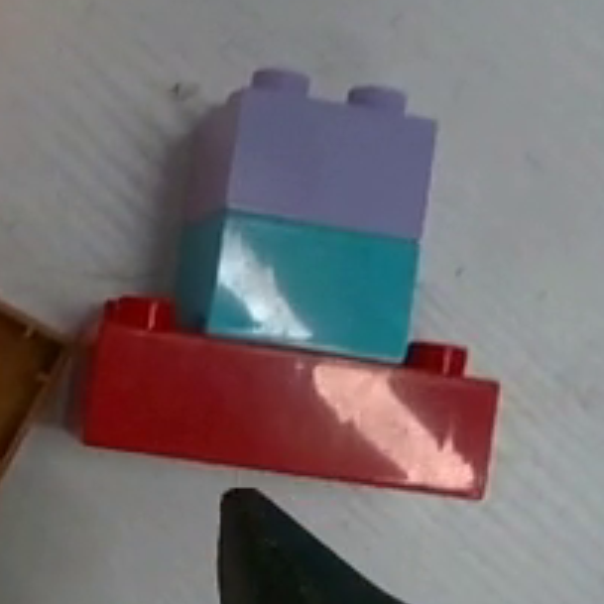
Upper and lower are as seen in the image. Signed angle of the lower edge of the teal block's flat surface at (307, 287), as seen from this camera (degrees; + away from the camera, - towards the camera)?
-2
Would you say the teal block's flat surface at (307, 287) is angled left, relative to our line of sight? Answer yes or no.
No
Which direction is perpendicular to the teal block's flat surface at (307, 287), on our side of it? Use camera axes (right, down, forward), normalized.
(0.28, -0.02, -0.96)
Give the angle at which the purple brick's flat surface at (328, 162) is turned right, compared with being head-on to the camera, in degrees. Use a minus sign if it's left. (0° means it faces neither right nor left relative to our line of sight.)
17
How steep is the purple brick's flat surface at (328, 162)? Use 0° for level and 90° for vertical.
2°
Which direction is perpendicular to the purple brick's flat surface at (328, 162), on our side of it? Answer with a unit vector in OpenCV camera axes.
(0.28, -0.05, -0.96)
